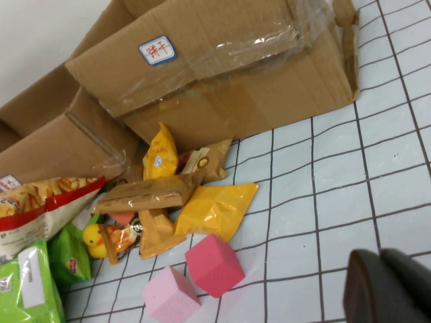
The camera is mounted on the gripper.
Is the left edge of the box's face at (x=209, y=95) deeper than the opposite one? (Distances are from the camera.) yes
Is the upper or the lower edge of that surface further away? lower
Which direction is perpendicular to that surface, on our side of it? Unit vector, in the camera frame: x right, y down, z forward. (-0.14, 0.81, -0.56)
